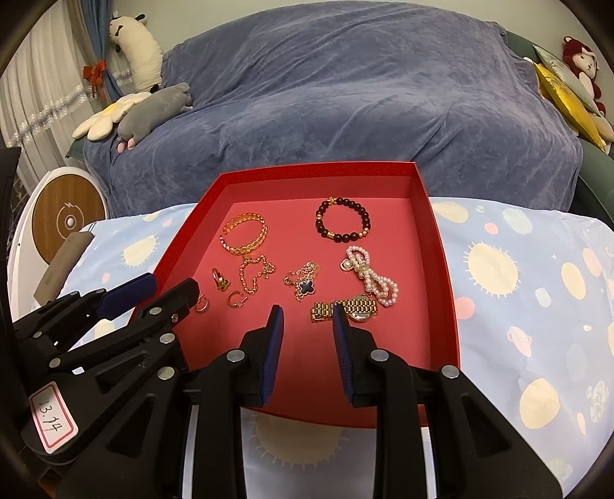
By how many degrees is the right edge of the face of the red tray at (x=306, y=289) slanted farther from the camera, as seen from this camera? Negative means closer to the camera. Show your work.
Normal (right, down, forward): (-0.18, -0.64, -0.74)
Result: -12

